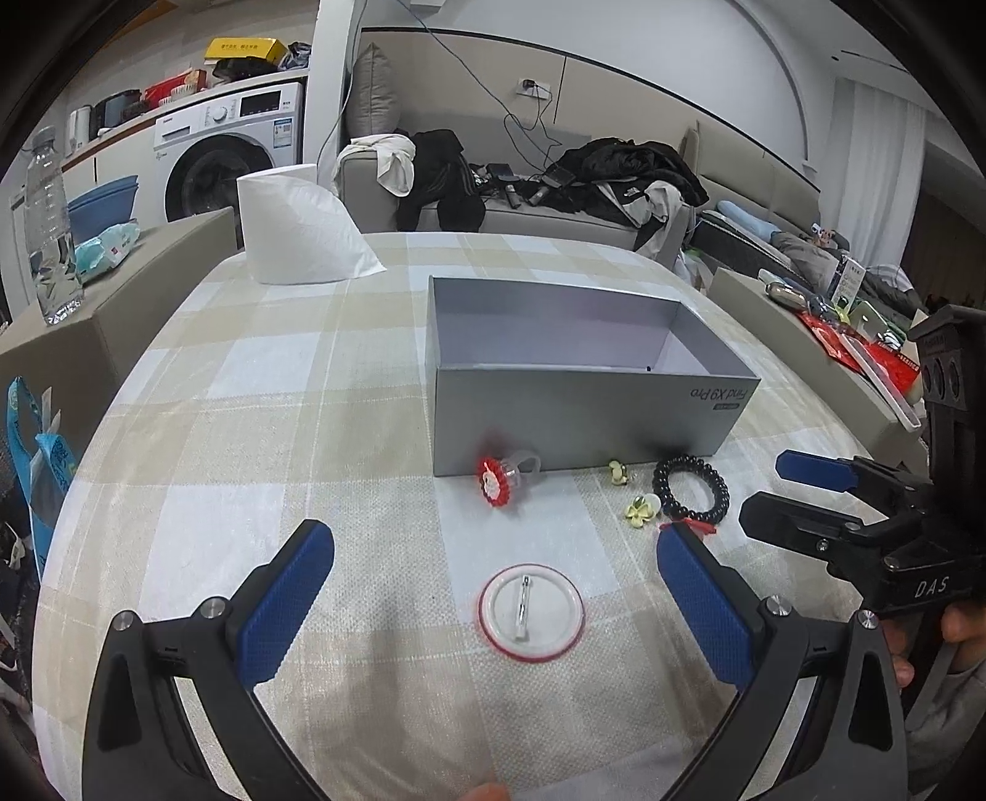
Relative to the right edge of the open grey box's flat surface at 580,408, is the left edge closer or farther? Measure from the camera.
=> closer
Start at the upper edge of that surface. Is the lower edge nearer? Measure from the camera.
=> nope
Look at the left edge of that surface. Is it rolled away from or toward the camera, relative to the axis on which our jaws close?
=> toward
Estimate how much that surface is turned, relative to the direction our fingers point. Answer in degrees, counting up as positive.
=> -27
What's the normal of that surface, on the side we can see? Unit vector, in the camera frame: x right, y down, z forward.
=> [0.17, 0.63, -0.76]
